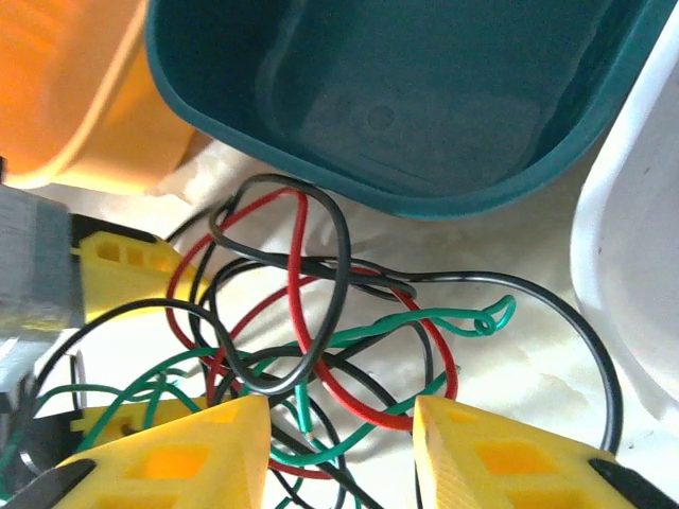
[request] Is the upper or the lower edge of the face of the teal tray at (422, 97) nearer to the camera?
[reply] lower
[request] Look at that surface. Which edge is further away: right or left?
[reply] left
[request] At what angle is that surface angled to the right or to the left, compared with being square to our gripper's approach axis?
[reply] left by 24 degrees
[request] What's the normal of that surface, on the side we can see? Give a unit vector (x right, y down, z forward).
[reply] [-0.35, -0.11, -0.93]
